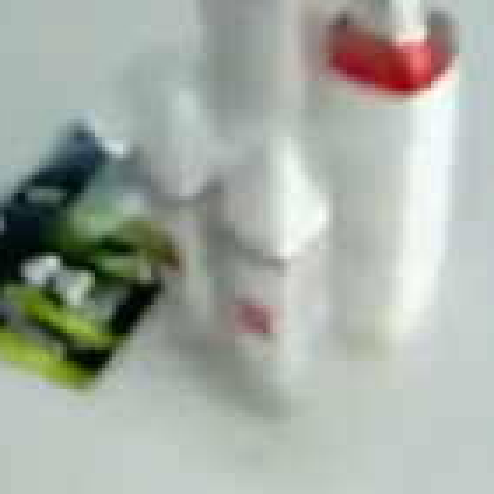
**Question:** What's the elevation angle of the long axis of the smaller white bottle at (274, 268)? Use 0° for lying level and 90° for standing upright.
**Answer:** 82°

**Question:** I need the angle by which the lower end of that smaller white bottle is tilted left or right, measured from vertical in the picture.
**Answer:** 3° right

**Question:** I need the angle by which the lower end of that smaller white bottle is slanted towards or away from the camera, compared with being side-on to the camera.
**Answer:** 39° away

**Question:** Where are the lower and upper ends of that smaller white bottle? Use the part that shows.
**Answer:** (277, 411) and (262, 125)

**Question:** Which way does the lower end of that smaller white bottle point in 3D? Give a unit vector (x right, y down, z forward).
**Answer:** x=0.07, y=0.81, z=0.58

